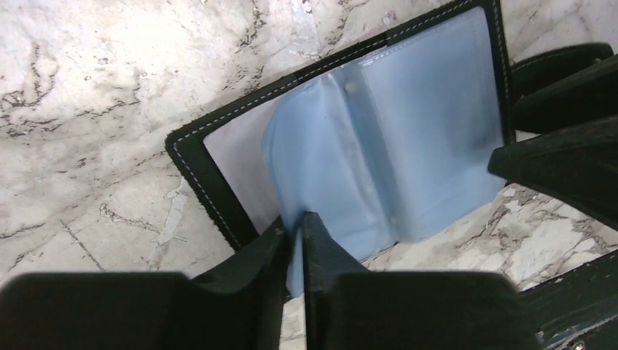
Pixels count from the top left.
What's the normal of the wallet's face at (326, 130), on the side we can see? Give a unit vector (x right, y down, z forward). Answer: [0.19, 0.33, -0.93]
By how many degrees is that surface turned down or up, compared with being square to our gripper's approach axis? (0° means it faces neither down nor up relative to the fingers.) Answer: Up by 30°.
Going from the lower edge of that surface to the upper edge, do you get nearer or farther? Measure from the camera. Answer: Nearer.
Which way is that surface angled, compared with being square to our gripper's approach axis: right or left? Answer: Right.
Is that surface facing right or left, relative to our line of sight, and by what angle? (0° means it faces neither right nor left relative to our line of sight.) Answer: Right by 14°.
